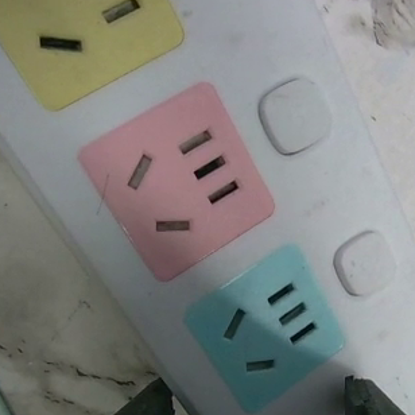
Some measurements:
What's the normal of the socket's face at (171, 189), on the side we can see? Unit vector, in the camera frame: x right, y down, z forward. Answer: x=0.22, y=0.06, z=-0.97
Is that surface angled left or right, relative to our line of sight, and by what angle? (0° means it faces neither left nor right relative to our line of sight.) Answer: 9 degrees right
